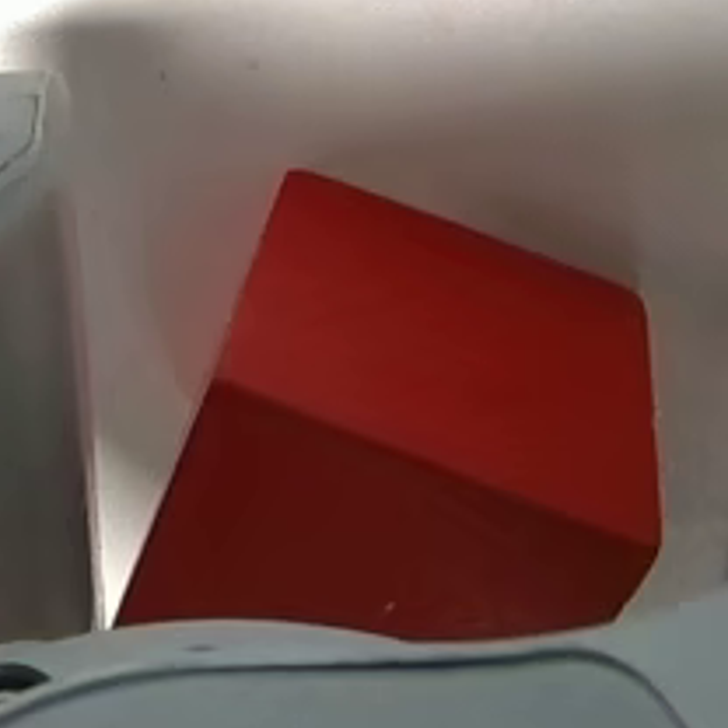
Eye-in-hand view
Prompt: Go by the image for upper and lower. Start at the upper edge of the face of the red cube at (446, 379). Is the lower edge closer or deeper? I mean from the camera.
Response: closer

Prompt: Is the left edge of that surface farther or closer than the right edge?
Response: closer

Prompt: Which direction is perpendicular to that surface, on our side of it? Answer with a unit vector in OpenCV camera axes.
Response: x=0.36, y=-0.70, z=-0.62

